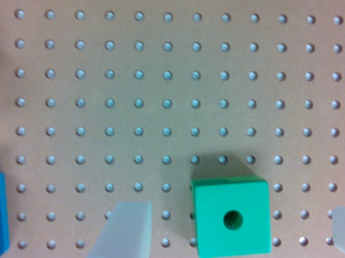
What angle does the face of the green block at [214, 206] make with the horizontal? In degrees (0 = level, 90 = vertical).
1 degree.
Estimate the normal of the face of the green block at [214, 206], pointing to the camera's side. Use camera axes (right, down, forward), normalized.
x=0.06, y=0.06, z=-1.00
